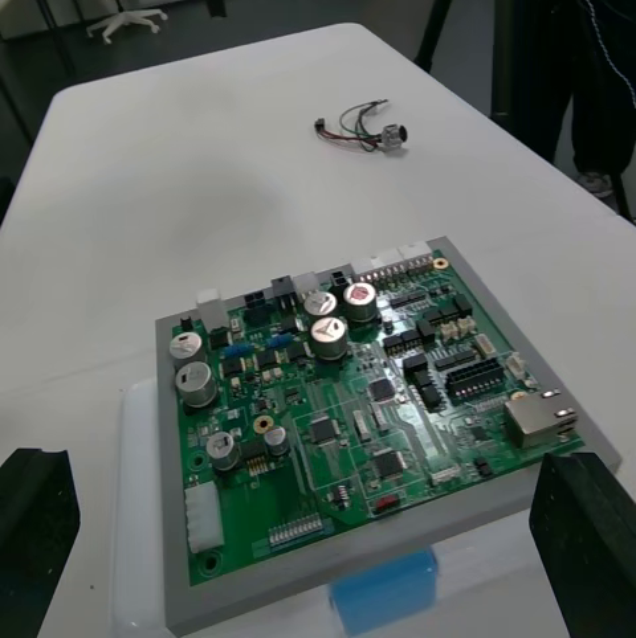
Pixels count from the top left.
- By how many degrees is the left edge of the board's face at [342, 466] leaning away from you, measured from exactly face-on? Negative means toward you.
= 6
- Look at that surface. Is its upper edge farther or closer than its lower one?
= farther
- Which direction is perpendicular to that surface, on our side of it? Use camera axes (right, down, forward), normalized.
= x=-0.13, y=-0.65, z=-0.75
